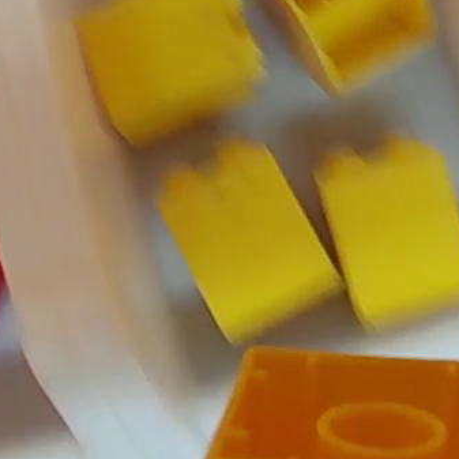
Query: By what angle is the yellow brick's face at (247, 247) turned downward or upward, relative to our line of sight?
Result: 6° up.
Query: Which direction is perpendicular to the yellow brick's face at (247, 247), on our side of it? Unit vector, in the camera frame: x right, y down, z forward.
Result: [-0.11, -0.12, -0.99]
